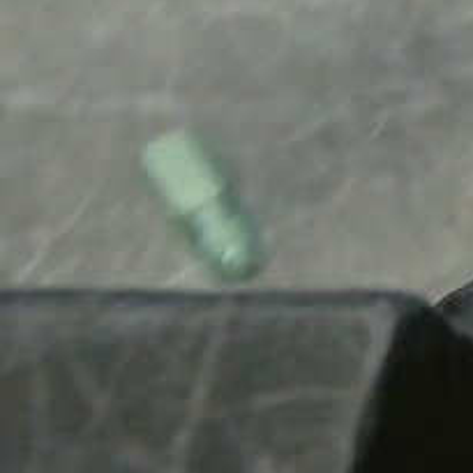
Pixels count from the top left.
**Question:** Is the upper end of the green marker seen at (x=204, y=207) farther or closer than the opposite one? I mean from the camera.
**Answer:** farther

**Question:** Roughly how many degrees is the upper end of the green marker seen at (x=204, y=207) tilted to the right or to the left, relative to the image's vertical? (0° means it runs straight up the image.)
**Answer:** left by 35°

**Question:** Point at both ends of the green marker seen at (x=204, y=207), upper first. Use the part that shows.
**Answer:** (x=156, y=138) and (x=252, y=275)

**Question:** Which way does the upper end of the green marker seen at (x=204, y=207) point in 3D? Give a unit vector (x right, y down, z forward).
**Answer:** (-0.46, -0.69, 0.56)

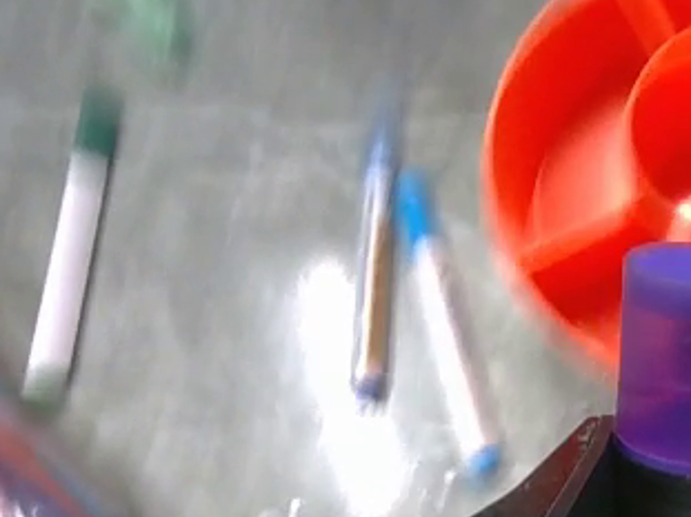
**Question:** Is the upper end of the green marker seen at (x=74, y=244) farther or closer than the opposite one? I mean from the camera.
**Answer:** farther

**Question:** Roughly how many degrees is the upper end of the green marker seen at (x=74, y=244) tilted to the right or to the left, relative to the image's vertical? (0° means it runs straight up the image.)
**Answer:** right by 12°

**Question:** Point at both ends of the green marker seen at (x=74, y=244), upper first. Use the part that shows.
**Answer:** (x=106, y=88) and (x=42, y=403)

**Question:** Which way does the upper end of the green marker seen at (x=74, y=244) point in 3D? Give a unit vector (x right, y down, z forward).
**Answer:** (0.13, -0.96, 0.26)

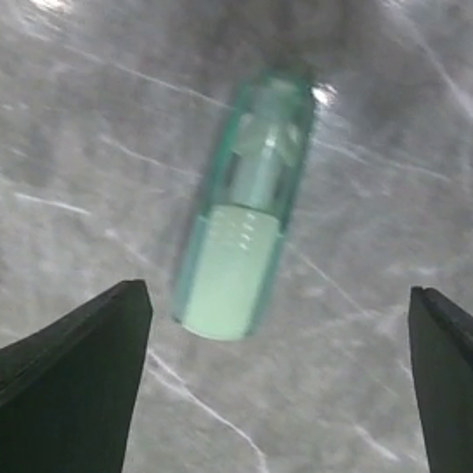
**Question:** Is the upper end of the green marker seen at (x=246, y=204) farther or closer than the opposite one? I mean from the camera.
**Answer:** closer

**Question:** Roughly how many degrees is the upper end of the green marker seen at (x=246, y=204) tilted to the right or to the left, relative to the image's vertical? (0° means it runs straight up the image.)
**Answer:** right by 15°

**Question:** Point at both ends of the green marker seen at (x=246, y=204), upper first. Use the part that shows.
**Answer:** (x=281, y=70) and (x=212, y=339)

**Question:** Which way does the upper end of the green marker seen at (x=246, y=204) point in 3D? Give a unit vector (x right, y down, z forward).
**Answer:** (0.21, -0.83, -0.51)

